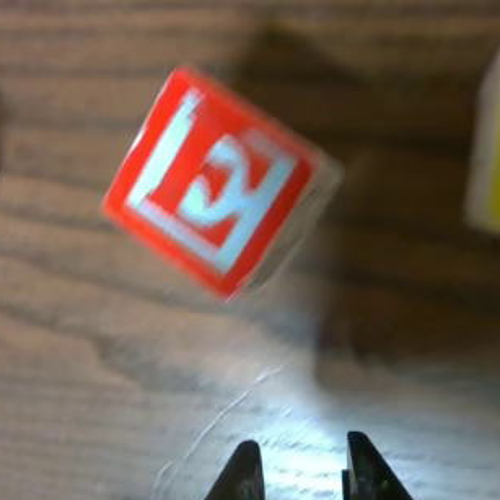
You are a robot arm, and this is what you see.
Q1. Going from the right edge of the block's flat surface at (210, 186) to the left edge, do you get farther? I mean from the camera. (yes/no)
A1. Yes

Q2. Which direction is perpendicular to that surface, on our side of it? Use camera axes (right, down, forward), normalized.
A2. [-0.29, 0.07, -0.96]

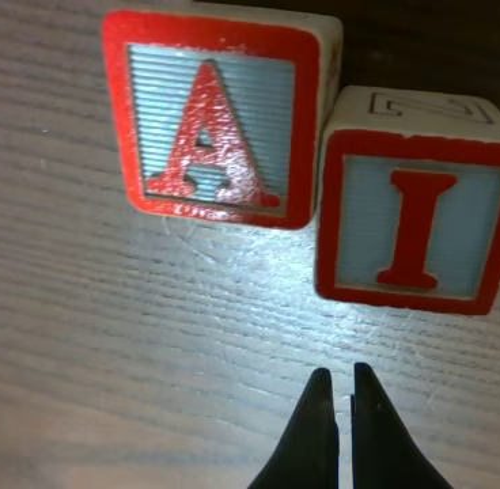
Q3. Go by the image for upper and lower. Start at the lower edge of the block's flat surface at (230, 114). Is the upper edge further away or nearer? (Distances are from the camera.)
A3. Nearer

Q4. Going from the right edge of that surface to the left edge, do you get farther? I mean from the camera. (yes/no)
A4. Yes

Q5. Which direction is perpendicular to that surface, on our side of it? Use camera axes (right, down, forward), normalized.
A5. [-0.28, 0.49, -0.83]

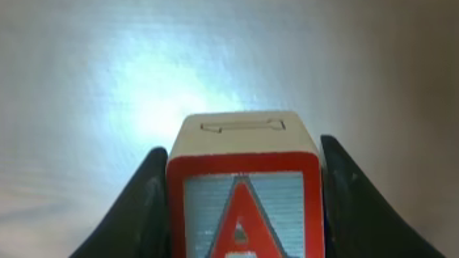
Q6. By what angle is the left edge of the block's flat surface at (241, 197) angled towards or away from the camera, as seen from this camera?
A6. 2° towards the camera

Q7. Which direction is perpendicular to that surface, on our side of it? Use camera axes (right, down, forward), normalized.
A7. [0.00, 0.20, -0.98]

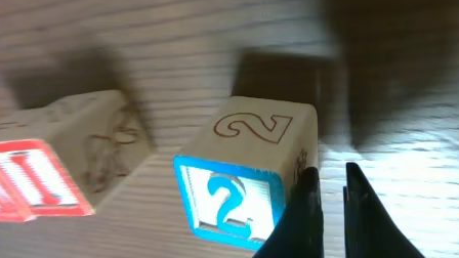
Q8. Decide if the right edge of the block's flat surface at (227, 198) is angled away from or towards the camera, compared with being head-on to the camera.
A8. Towards the camera

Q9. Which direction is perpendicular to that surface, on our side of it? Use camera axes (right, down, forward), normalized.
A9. [-0.46, 0.50, -0.73]

